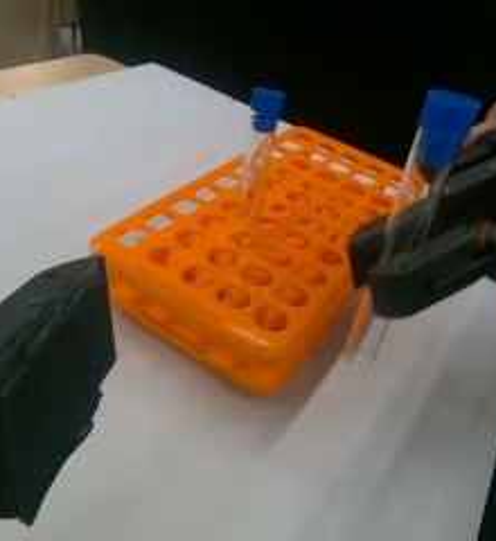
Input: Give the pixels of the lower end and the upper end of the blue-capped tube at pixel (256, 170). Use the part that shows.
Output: (244, 247) and (269, 88)
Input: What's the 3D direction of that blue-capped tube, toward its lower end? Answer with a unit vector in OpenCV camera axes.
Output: [-0.14, 0.84, 0.52]
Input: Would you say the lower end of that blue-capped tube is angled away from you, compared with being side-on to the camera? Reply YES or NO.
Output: YES
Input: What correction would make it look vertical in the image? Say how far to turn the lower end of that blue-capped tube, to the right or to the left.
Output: turn it 9° to the right
